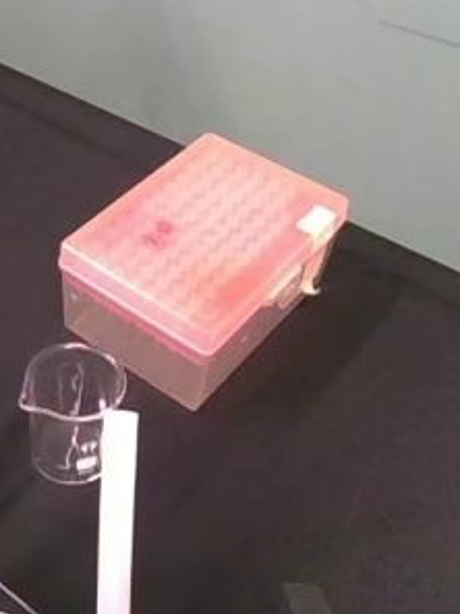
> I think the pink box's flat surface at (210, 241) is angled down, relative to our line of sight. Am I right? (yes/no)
No
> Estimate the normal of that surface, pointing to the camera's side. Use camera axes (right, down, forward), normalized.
x=0.15, y=-0.67, z=-0.73
